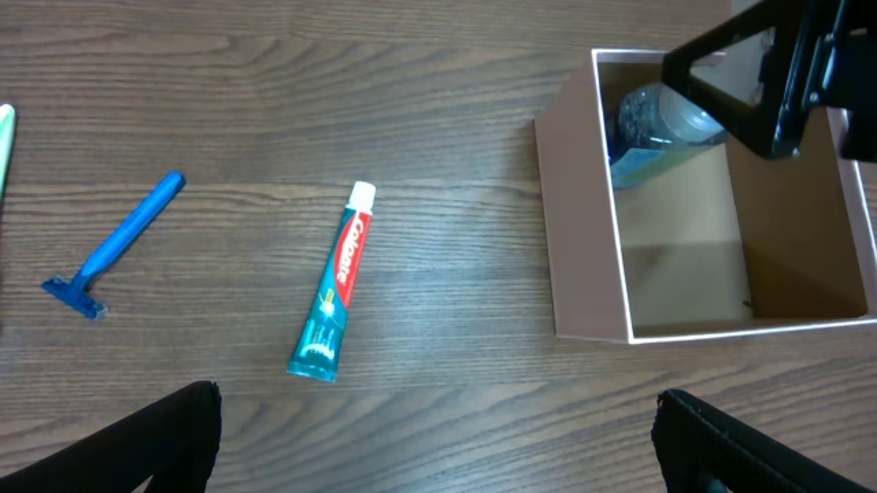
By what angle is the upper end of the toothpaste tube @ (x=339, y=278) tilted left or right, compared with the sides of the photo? right by 16 degrees
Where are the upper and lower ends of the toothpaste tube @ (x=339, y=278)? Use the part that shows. (x=367, y=183) and (x=310, y=377)
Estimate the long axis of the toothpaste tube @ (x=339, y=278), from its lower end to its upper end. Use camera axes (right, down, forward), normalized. (0.26, -0.96, 0.12)
